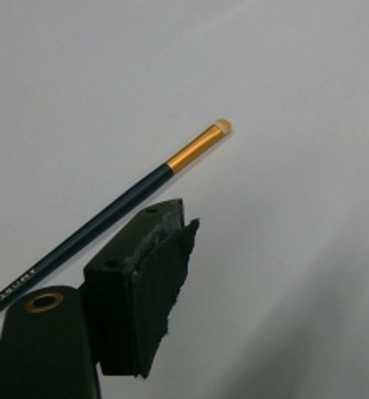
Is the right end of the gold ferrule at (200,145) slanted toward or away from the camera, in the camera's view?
away
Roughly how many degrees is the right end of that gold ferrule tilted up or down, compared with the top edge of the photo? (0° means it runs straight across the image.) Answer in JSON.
{"direction": "up", "degrees": 38}
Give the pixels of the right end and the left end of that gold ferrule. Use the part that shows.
(228,122) and (170,168)
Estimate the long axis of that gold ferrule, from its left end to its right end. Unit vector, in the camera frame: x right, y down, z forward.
[0.72, -0.63, 0.28]
